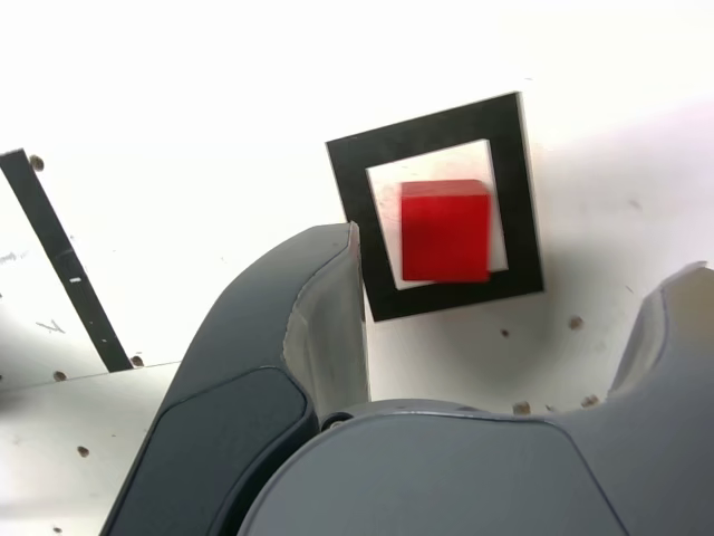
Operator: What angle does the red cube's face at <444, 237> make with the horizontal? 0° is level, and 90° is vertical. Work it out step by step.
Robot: Normal (right, down, forward): [-0.11, 0.36, -0.93]
Up: [-0.12, 0.35, -0.93]
Result: 1 deg
